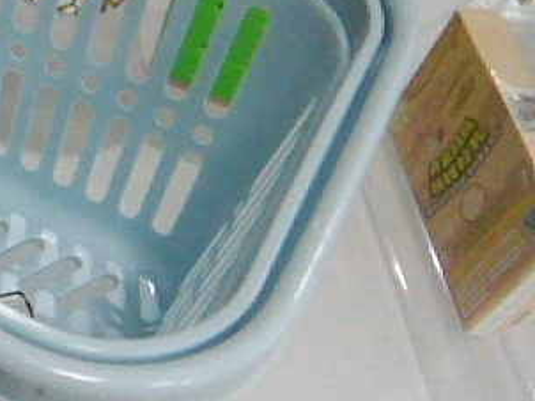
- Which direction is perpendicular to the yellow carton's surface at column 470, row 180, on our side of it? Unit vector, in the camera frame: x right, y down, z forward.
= x=-0.91, y=-0.07, z=-0.41
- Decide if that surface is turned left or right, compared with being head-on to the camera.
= Left.
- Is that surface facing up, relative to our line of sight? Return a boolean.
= True
